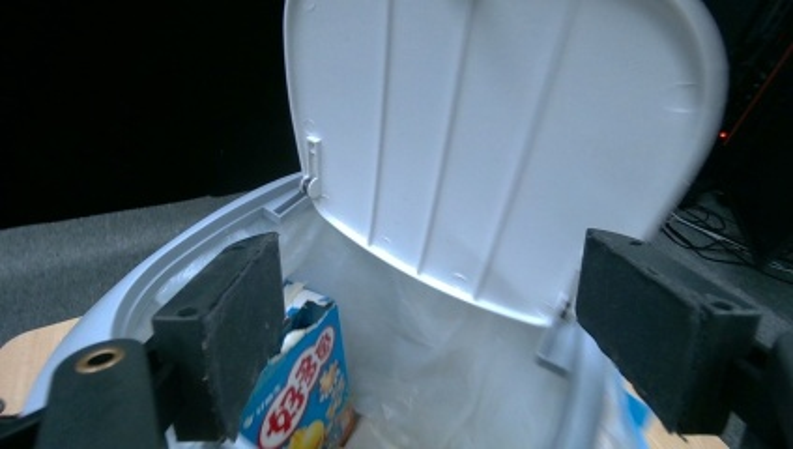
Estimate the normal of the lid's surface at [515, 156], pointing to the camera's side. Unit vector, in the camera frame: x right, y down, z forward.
(-0.49, 0.47, -0.73)
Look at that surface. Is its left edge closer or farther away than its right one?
Farther away
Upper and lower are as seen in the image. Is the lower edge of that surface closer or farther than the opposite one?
Farther
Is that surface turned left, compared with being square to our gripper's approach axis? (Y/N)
Y
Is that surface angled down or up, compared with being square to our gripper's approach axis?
Down
